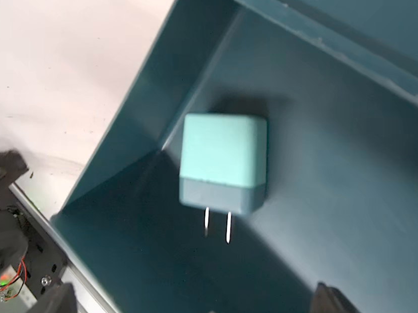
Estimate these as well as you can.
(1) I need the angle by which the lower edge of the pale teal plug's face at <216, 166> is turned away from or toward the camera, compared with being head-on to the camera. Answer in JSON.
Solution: {"direction": "away", "degrees": 2}
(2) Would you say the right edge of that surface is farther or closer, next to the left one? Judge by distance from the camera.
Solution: closer
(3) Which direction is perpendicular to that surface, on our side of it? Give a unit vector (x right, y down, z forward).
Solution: [-0.33, 0.01, -0.94]
